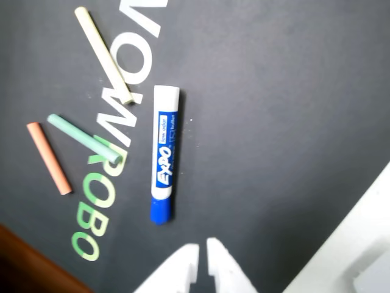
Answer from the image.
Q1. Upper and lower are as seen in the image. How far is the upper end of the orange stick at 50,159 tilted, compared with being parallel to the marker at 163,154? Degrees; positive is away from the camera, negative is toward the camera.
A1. 23

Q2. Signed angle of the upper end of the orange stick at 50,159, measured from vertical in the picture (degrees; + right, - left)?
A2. -26

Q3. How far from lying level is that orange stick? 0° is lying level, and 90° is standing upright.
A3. 0 degrees.

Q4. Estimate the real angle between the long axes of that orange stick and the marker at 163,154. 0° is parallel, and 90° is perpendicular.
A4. 28 degrees.

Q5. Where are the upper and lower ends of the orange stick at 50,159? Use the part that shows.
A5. 32,123 and 67,193

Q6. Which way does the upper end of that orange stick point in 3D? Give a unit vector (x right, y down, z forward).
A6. (-0.36, -0.92, -0.14)

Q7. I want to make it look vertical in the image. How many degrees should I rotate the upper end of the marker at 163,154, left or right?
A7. Turn it left by 3 degrees.

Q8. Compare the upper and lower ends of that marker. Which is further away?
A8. Lower.

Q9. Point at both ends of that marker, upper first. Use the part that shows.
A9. 166,85 and 160,224

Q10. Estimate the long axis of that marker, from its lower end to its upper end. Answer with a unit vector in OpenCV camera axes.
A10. (0.09, -0.95, -0.31)

